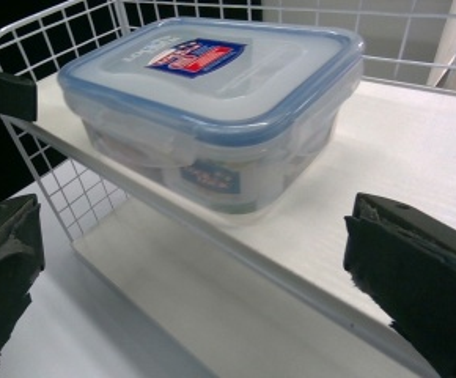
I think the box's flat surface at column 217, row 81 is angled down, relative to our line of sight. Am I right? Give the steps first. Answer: Normal (right, down, forward): [-0.03, -0.72, -0.69]
Result: No.
